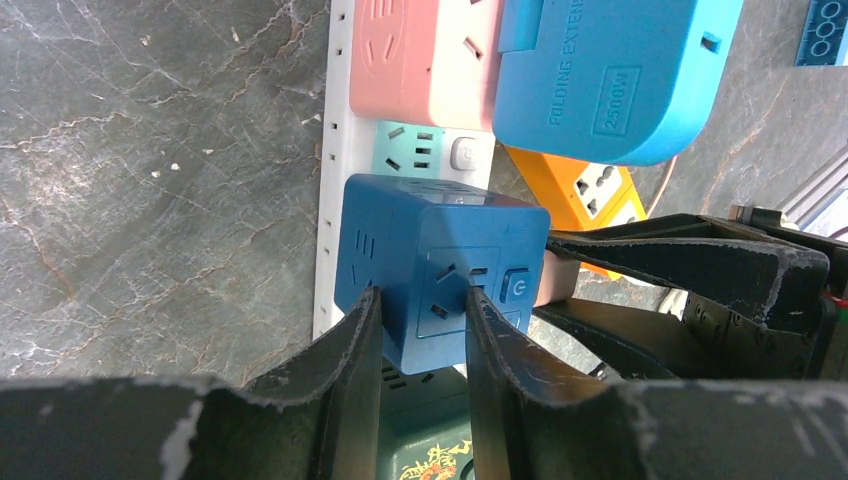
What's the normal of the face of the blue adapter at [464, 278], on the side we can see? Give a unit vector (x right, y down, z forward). (0.51, 0.26, -0.82)
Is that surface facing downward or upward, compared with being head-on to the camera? downward
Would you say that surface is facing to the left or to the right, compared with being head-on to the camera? to the right
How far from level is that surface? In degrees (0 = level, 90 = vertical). 3 deg
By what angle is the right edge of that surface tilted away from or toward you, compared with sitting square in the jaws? away from me by 31 deg
